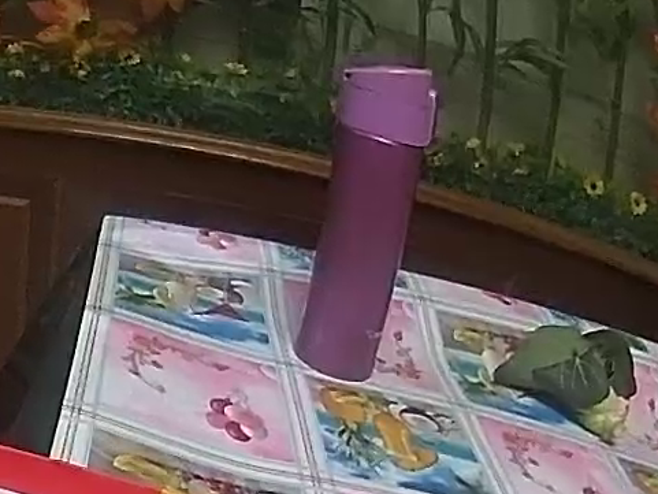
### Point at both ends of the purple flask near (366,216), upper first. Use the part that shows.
(389,57) and (329,374)

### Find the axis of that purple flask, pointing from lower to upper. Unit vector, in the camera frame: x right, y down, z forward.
x=0.24, y=-0.94, z=-0.24

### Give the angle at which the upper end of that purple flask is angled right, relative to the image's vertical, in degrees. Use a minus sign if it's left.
11

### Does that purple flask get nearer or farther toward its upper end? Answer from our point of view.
Nearer.

